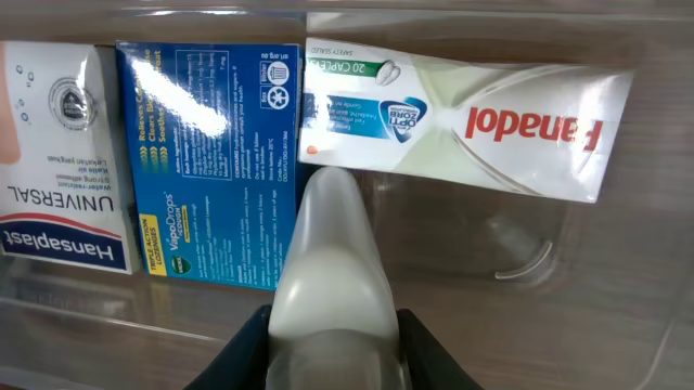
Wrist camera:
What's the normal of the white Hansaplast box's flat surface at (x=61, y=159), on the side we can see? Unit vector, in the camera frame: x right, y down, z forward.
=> x=-0.17, y=0.30, z=-0.94
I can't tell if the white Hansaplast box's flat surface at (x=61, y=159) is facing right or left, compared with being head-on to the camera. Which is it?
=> left
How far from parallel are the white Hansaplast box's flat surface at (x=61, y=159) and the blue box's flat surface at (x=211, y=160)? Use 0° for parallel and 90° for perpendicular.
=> 2 degrees
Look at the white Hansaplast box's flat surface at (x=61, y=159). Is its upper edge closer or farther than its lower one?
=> closer
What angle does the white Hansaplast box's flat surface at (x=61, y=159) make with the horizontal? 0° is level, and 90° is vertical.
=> 2 degrees
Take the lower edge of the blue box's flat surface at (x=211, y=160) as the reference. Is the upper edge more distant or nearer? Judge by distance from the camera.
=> nearer
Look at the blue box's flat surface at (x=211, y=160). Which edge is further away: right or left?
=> left
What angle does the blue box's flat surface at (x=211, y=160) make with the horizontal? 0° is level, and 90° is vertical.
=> 2 degrees
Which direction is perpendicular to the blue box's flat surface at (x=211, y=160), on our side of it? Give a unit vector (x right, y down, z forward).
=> x=-0.14, y=0.27, z=-0.95
